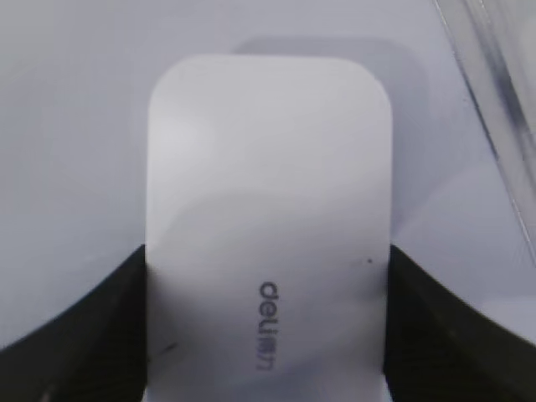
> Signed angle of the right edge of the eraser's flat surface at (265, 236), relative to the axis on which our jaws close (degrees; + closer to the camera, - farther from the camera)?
0
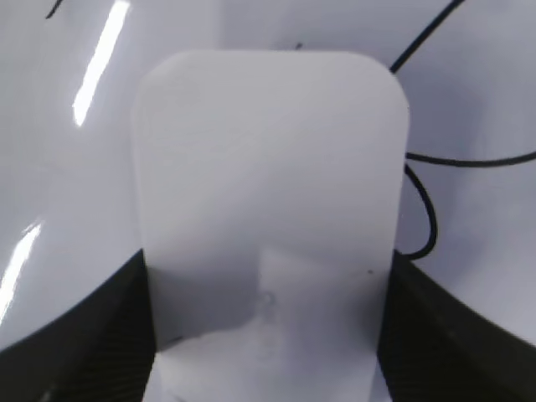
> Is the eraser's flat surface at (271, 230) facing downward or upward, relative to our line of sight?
Down
